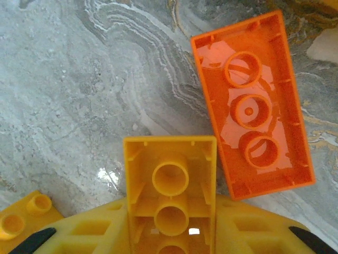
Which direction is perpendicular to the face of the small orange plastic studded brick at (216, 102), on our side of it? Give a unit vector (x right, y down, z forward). (-0.12, 0.14, -0.98)
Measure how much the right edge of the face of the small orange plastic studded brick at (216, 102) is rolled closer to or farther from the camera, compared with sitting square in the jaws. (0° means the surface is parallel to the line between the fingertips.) Closer by 6°.
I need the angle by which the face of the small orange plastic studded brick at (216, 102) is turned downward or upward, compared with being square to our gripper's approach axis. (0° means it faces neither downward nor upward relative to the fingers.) Up by 17°.
